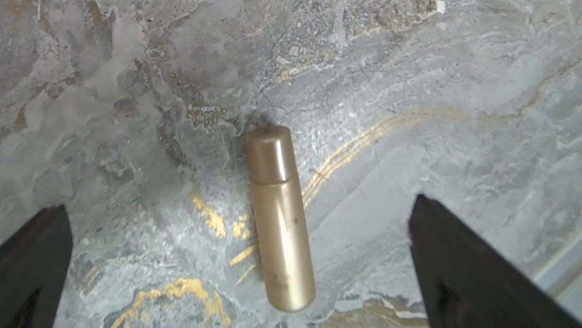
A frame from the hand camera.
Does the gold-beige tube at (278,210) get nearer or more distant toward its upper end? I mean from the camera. nearer
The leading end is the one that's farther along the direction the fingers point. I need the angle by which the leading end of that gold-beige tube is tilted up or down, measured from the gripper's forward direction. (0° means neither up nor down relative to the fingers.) up by 62 degrees
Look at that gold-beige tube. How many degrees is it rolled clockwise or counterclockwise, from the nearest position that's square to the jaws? counterclockwise by 10 degrees
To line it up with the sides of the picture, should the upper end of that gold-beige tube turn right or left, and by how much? turn it right by 8 degrees
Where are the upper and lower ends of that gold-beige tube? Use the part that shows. (266,127) and (293,311)
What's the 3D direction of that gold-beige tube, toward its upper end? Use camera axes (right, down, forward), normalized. x=-0.13, y=-0.93, z=-0.36
